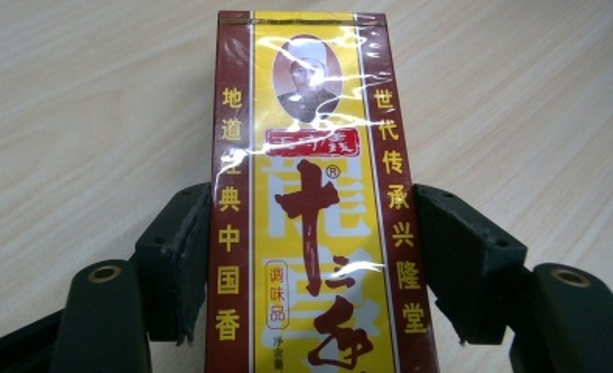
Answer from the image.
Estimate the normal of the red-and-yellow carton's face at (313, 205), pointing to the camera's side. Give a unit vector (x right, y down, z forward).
x=0.11, y=-0.29, z=-0.95
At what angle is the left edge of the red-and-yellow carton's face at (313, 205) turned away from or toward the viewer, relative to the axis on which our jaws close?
3 degrees toward the viewer
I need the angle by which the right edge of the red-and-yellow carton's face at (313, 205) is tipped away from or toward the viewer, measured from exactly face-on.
8 degrees away from the viewer
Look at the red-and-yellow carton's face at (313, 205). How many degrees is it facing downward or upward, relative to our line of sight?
14 degrees upward
